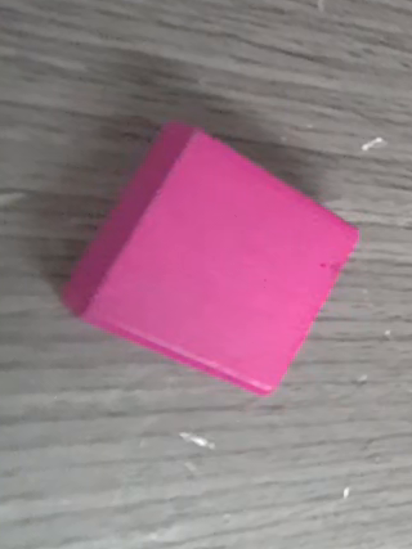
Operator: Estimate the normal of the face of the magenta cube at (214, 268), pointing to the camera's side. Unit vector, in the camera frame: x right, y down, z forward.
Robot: x=0.28, y=0.16, z=-0.94
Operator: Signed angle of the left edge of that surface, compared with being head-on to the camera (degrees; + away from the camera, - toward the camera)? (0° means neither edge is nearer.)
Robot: -17
